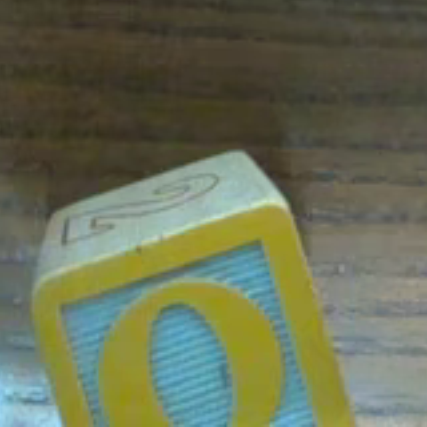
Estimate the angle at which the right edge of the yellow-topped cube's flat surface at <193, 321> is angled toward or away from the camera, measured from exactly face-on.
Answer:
5 degrees away from the camera
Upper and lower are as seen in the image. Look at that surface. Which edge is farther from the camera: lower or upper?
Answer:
the lower edge
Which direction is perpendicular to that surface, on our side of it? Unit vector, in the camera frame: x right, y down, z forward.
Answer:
x=0.11, y=0.22, z=-0.97
